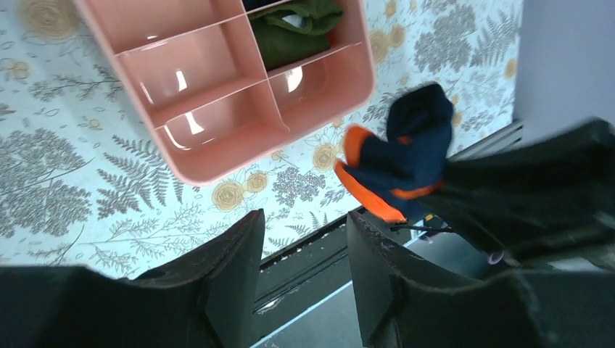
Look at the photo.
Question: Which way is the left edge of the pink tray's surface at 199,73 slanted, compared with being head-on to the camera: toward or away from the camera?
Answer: toward the camera

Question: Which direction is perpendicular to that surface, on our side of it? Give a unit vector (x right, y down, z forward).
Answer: (0.49, 0.28, -0.82)

